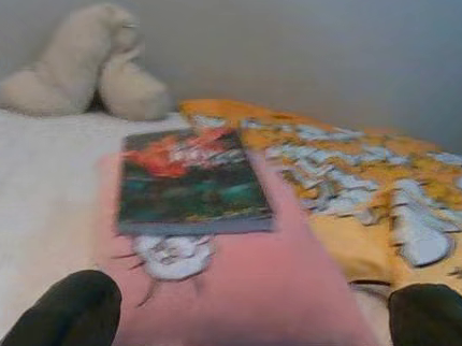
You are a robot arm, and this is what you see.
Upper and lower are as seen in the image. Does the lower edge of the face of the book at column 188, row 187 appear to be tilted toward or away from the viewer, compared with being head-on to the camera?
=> Toward the viewer
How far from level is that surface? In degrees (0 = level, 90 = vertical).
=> 10°
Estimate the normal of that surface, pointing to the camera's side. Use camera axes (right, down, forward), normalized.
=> [0.04, -0.89, -0.46]
